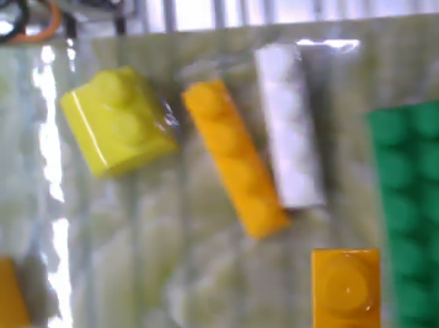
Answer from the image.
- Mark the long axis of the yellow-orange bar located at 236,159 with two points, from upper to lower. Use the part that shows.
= 199,82 and 271,232
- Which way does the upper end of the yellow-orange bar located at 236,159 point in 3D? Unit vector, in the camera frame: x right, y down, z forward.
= [-0.42, -0.90, 0.12]
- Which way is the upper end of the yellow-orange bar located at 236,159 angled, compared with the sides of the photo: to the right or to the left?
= left
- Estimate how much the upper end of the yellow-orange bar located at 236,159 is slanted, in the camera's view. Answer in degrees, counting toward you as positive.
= -7
